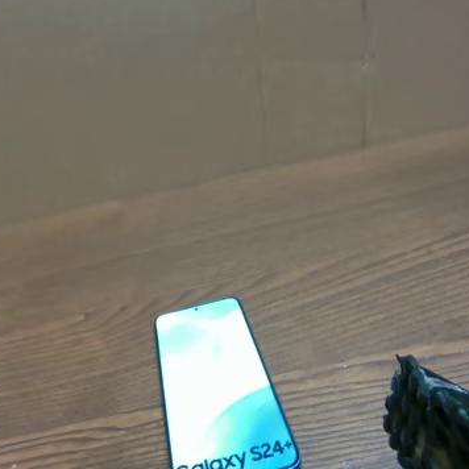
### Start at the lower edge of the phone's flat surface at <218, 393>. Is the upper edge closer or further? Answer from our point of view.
Further

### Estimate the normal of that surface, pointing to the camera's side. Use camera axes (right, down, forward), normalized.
x=-0.16, y=-0.84, z=-0.51

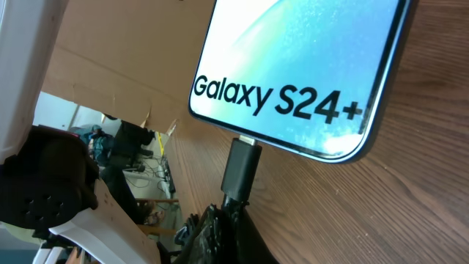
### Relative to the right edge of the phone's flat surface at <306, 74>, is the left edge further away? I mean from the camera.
Yes

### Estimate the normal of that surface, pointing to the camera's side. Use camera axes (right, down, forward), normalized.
x=-0.65, y=-0.19, z=-0.74

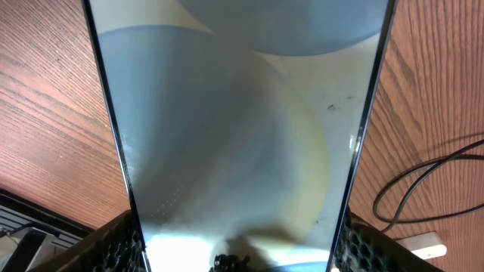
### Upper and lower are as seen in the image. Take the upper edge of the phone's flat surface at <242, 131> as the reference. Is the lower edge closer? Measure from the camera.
No

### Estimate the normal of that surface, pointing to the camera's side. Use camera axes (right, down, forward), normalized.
x=-0.05, y=0.40, z=-0.92

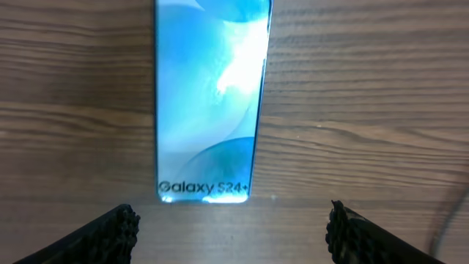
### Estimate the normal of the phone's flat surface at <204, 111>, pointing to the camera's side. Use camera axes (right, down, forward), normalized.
x=0.10, y=0.29, z=-0.95

